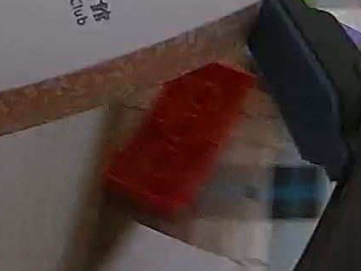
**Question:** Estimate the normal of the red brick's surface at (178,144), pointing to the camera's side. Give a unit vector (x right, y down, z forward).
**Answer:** x=0.10, y=-0.43, z=-0.90

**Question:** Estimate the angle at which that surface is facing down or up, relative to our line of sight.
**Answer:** 24° up

